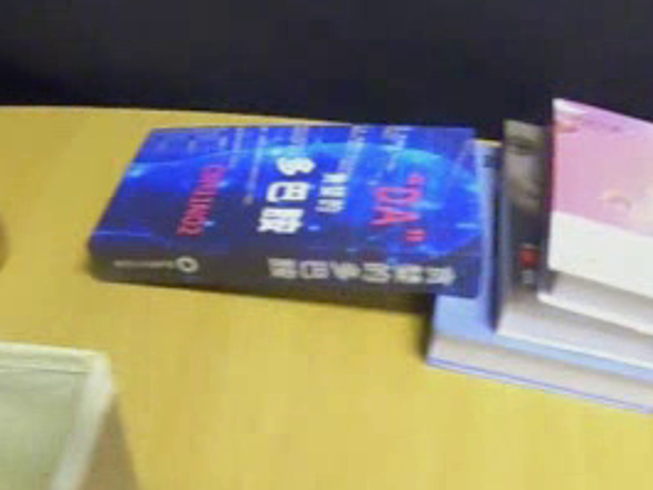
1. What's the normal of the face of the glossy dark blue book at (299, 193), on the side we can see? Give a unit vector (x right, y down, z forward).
[-0.07, -0.78, -0.62]
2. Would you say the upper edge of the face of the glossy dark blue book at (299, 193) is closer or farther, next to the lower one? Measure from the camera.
Farther.
